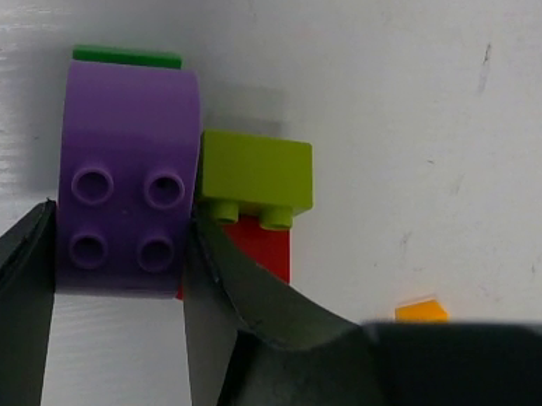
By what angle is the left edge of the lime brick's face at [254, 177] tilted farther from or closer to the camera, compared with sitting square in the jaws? Closer by 10 degrees
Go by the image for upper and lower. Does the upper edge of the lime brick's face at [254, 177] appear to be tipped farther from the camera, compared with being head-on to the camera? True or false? True
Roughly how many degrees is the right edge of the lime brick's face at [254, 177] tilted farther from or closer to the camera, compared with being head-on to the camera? Farther by 21 degrees
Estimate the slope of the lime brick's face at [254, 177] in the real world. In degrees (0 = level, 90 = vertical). 35 degrees
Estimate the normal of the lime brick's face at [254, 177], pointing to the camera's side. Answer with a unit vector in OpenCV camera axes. x=0.38, y=-0.14, z=-0.91
